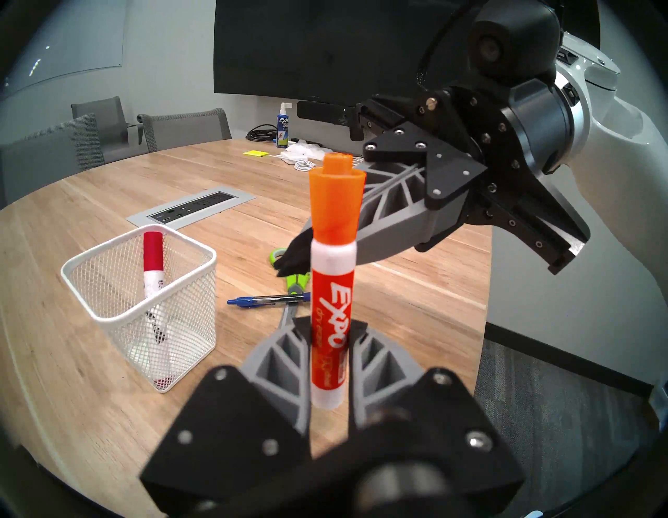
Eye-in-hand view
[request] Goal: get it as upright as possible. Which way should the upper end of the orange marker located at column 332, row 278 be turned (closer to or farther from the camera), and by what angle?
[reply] turn it closer to the camera by 6 degrees
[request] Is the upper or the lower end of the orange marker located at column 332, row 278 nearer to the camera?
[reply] upper
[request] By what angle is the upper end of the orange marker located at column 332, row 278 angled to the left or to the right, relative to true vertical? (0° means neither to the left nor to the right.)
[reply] left by 5 degrees
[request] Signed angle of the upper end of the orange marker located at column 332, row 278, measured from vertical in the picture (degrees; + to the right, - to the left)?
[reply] 3
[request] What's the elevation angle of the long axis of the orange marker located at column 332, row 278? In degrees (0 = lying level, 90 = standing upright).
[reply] 82 degrees
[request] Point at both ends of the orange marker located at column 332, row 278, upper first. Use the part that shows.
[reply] column 339, row 153 and column 325, row 408
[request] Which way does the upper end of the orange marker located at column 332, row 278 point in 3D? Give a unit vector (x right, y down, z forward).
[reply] (0.05, -0.89, -0.45)
